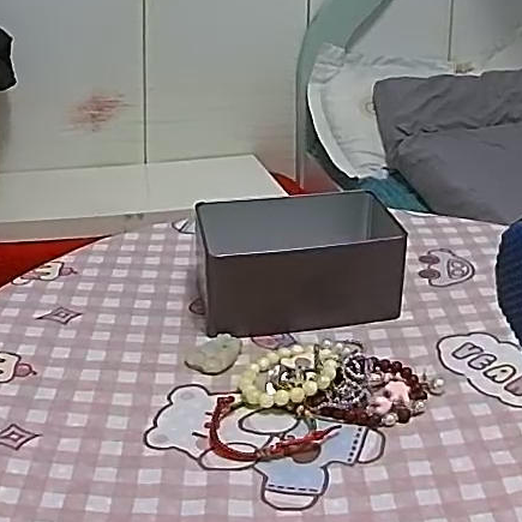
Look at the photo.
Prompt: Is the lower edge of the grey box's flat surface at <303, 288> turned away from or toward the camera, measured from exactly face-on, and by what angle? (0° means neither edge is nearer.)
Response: Away by 29 degrees

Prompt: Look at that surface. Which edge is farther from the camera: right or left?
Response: Right

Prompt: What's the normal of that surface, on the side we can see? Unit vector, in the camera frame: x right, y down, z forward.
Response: x=0.18, y=0.45, z=-0.88

